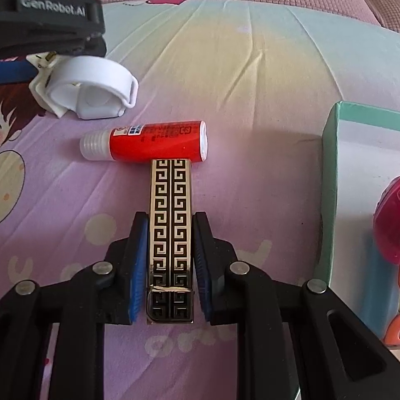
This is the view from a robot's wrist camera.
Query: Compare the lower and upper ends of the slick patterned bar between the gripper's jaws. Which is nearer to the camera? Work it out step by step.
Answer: Ends: upper 168,159; lower 171,322
Axis, lower to upper (right, down, forward): x=-0.07, y=-0.93, z=0.37
Result: the lower end
